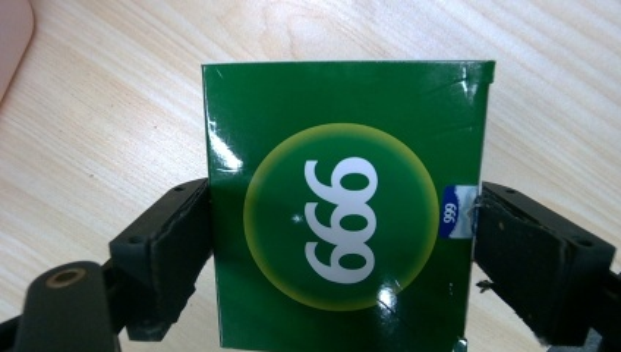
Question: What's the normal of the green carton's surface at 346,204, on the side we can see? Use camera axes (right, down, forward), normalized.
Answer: x=-0.09, y=0.19, z=-0.98

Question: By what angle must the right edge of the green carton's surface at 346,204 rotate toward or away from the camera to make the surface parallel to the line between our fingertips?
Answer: turn it away from the camera by 5 deg

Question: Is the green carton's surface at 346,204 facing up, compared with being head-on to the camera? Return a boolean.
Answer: false

